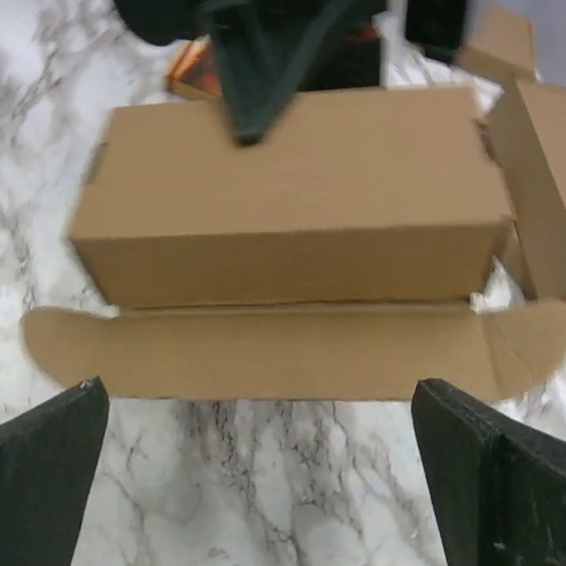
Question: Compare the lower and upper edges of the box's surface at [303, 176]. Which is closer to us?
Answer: lower

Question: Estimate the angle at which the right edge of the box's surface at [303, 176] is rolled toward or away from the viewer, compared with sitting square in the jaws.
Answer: 5 degrees toward

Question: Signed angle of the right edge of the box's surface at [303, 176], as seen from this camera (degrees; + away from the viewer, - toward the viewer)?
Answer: -4

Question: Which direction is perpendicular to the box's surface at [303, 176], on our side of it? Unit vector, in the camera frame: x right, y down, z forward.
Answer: [-0.07, -0.59, -0.80]

